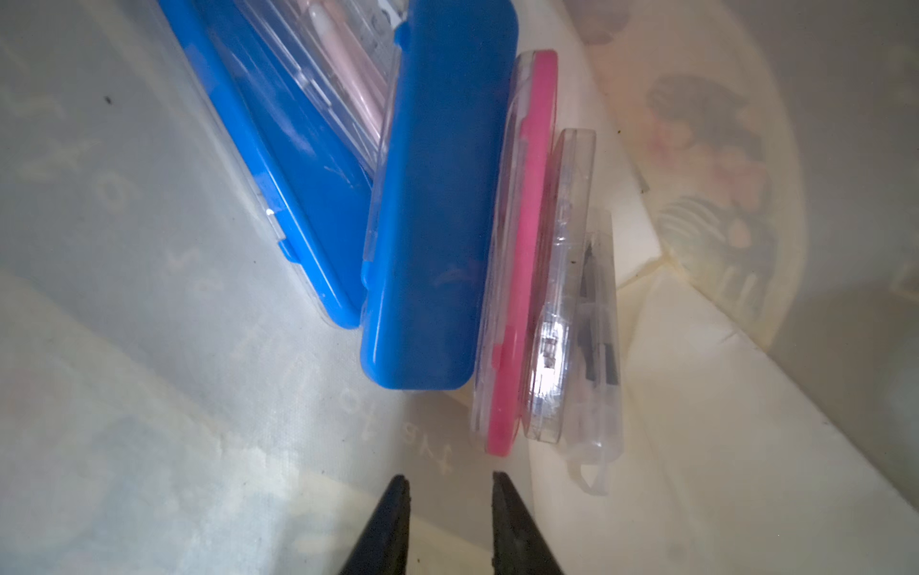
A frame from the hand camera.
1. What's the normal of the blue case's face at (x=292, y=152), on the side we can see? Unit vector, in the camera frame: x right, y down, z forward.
(0.58, -0.08, -0.81)
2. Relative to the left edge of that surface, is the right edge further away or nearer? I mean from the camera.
further away
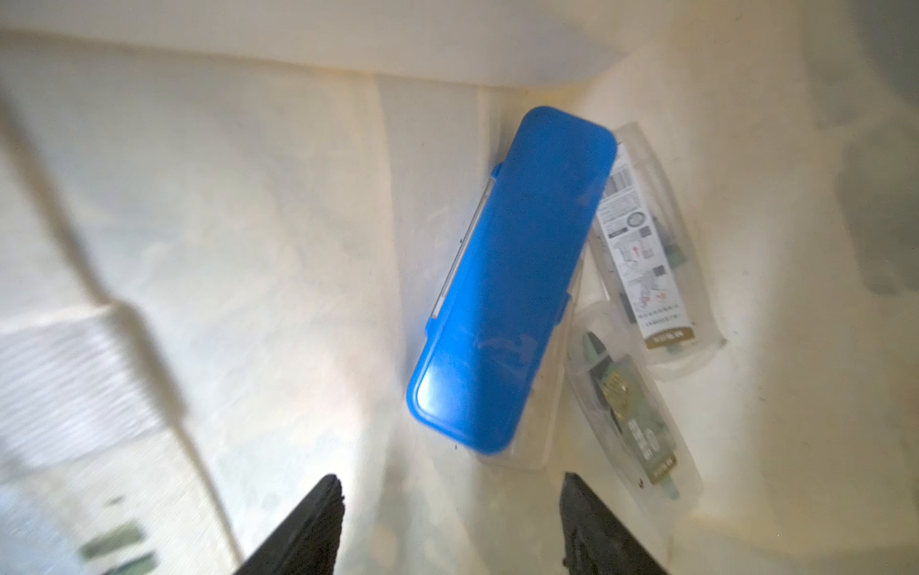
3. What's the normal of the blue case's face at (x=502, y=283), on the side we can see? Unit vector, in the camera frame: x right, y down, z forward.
(0.06, -0.16, -0.99)
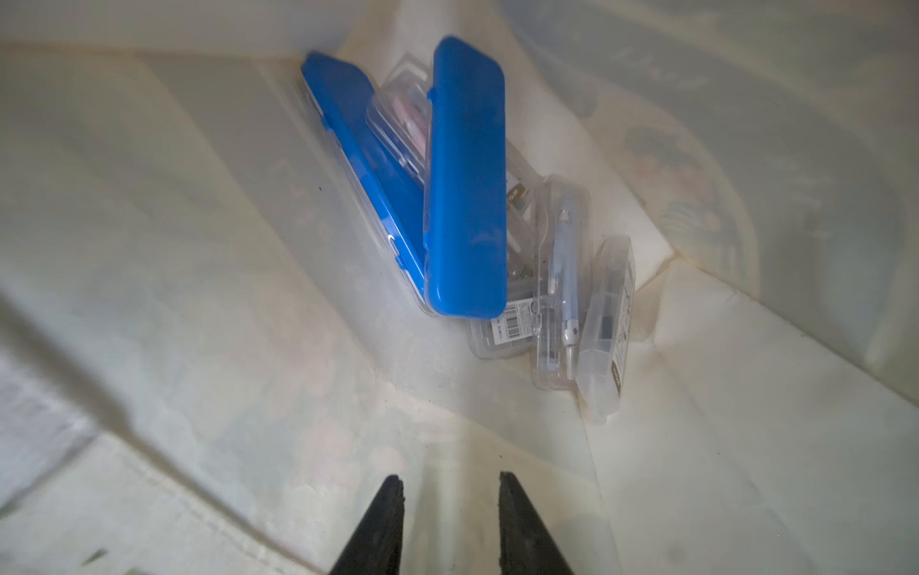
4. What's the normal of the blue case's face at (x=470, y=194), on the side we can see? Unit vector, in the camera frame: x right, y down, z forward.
(0.43, -0.12, -0.90)
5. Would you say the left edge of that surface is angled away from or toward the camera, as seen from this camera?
toward the camera
